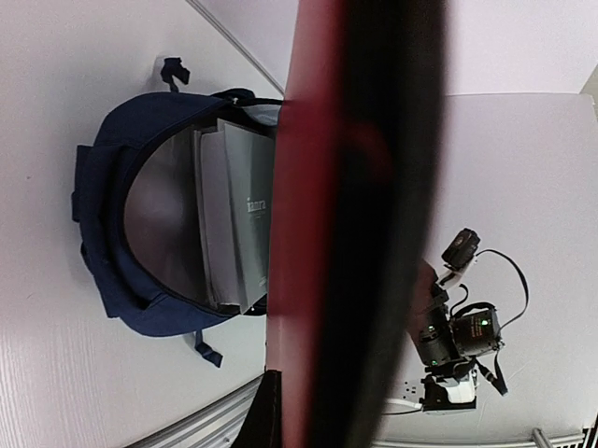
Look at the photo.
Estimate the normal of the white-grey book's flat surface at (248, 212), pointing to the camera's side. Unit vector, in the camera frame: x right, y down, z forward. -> (0.91, -0.02, -0.42)
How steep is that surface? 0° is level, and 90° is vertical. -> 3°
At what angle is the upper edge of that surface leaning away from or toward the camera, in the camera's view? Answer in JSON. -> {"direction": "away", "degrees": 3}
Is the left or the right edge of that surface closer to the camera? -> left
